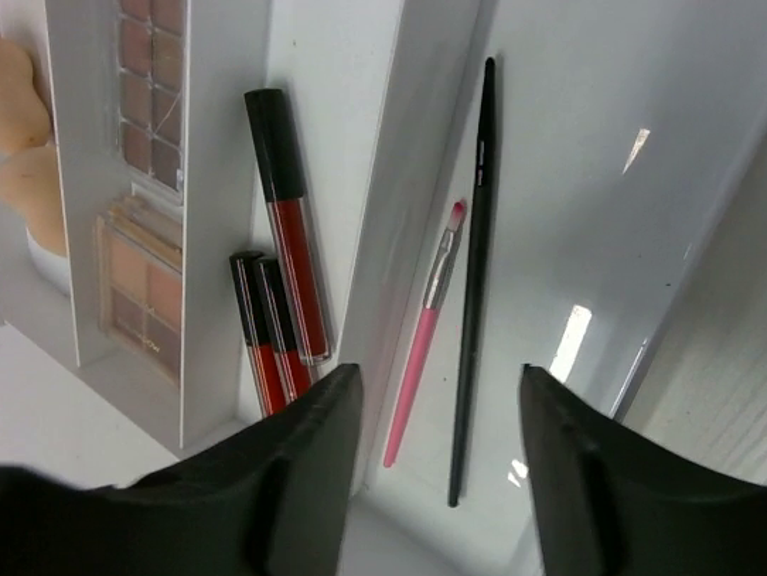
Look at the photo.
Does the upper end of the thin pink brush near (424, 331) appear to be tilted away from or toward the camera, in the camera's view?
toward the camera
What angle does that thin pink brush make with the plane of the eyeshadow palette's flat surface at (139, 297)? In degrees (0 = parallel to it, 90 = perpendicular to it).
0°
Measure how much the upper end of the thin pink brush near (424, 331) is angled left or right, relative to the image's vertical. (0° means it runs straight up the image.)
15° right
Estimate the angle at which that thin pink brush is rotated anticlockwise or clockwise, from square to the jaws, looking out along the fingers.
16° clockwise
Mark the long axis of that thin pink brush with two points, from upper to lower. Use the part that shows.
(461, 199) and (387, 466)
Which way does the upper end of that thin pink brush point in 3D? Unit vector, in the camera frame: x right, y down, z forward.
x=0.19, y=-0.86, z=-0.47
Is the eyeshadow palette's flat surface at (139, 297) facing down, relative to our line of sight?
yes
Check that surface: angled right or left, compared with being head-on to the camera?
left
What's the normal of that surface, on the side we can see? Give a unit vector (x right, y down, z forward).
x=-0.57, y=0.29, z=-0.77
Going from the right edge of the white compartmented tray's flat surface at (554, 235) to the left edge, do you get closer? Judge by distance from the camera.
no
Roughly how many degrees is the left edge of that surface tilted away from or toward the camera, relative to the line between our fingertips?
28° away from the camera
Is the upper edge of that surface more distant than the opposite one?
no
